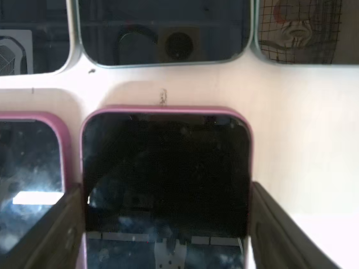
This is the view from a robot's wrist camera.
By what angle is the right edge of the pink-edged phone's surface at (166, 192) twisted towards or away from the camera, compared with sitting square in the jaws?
towards by 3°
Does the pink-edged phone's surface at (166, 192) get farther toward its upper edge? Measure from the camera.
no
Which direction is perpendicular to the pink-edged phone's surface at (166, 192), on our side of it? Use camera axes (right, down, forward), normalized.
(0.01, 0.35, -0.94)
